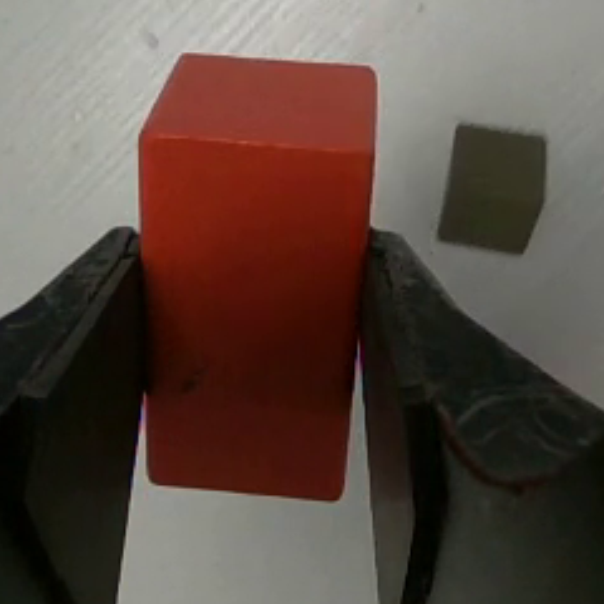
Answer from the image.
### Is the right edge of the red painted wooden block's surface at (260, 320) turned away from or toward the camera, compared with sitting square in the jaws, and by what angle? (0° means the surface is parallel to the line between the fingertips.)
Toward by 2°

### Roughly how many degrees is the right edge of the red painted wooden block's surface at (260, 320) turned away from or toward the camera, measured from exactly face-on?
Toward by 5°

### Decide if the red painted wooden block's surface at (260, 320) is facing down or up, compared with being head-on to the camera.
Down

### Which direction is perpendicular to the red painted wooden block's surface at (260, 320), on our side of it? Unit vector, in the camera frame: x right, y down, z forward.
[-0.03, 0.59, -0.81]

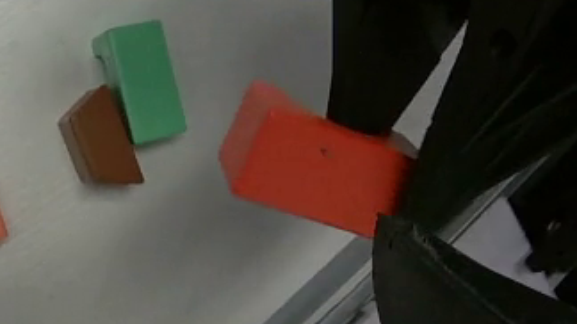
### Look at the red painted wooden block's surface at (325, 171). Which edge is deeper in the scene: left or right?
Right

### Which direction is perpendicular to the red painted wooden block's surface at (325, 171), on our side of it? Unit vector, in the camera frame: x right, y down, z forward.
[0.22, 0.33, -0.92]

